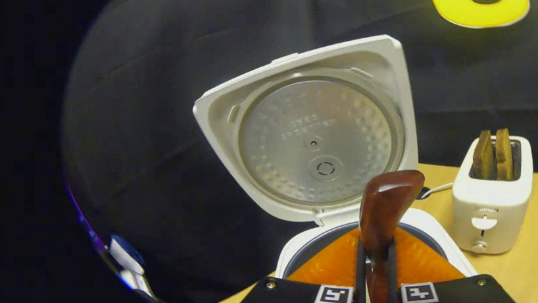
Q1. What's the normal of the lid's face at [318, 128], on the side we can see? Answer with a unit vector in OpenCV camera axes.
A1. (-0.19, 0.48, -0.86)

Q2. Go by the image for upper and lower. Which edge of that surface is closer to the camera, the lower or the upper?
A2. Upper

